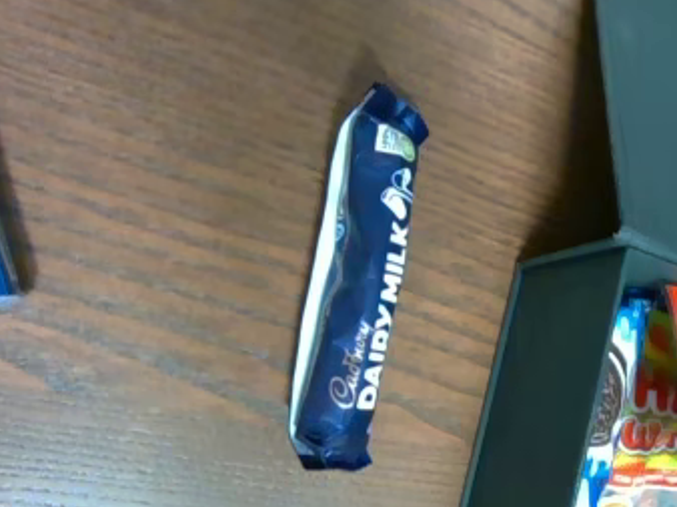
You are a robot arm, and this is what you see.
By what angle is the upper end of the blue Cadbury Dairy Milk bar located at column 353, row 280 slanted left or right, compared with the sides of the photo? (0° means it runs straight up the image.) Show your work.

Ends: upper column 387, row 86; lower column 321, row 469
Result: right by 10 degrees

